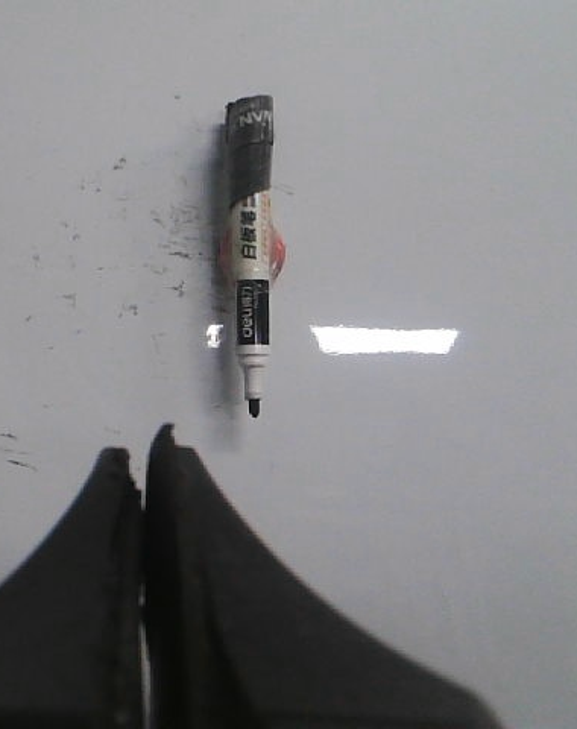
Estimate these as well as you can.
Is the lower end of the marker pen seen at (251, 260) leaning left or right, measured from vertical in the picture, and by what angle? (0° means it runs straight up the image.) 1 degree right
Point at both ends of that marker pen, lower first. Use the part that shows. (253, 416) and (250, 97)
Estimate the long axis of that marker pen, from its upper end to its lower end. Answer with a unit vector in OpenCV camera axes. x=0.01, y=1.00, z=-0.02
